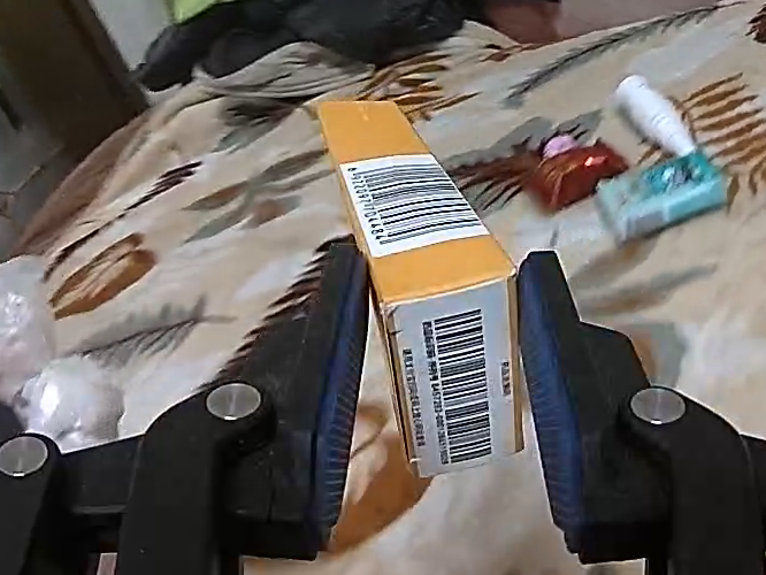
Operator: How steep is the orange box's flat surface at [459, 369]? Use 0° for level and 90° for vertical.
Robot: 85 degrees
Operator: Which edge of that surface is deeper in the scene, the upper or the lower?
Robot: lower
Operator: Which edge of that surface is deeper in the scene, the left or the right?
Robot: right
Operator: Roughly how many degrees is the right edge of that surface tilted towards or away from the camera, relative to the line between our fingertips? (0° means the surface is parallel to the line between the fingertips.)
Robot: away by 12 degrees
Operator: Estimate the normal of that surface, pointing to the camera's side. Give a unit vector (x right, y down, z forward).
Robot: (0.14, 0.51, -0.85)
